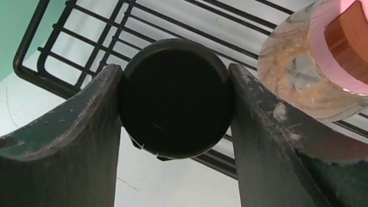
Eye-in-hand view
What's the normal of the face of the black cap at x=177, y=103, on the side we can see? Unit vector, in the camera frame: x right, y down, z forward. [-0.02, 0.21, -0.98]
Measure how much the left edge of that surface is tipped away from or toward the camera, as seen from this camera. 2° away
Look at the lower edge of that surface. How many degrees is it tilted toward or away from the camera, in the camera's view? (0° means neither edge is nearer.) 12° away
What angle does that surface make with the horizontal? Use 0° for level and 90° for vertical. 16°
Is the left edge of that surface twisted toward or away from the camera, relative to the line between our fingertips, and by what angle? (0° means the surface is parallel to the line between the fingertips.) 2° away
